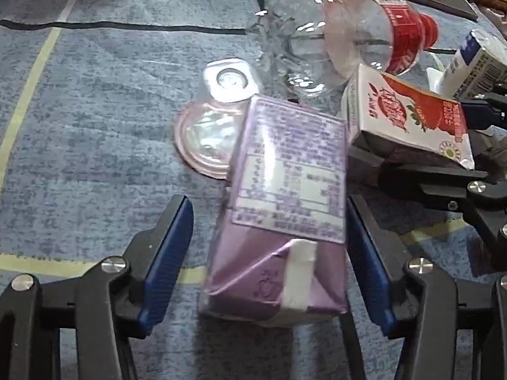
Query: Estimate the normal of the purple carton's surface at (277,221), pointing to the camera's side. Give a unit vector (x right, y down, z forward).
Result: x=0.20, y=-0.45, z=-0.87
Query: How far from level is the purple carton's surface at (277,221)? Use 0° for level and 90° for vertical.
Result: 1°
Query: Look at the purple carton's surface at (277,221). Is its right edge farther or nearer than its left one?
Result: farther
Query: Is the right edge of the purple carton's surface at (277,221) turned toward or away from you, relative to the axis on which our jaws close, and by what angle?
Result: 12° away
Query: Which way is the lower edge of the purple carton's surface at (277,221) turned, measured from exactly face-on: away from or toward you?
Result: toward
